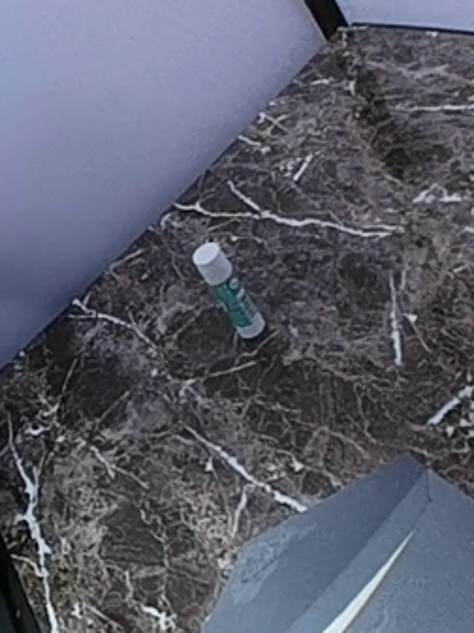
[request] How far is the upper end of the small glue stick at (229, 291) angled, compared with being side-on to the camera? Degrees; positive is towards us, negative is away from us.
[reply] 38
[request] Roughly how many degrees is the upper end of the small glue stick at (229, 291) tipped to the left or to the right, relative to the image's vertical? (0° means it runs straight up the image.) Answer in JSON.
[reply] {"direction": "left", "degrees": 32}
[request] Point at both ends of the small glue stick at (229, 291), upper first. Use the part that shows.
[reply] (200, 246) and (256, 336)
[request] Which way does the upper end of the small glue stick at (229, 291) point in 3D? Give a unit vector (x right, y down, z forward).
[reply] (-0.42, -0.65, -0.64)
